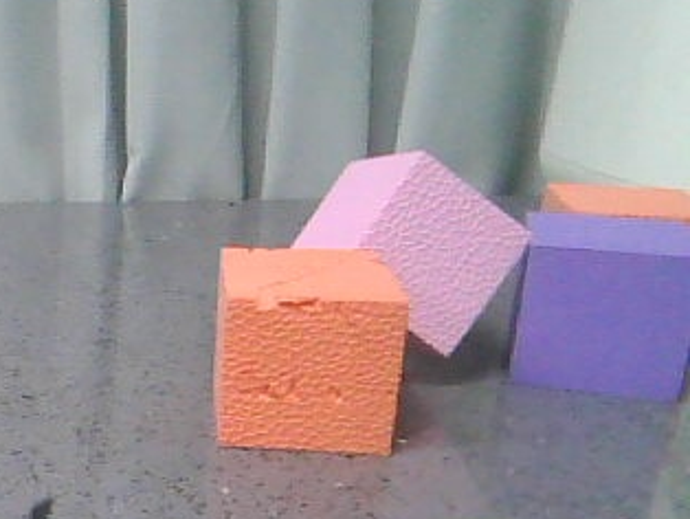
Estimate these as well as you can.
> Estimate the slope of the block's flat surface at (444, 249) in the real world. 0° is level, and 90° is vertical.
80 degrees
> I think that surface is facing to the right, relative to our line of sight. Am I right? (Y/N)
Y
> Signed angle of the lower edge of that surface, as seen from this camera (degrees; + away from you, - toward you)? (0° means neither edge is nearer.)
7
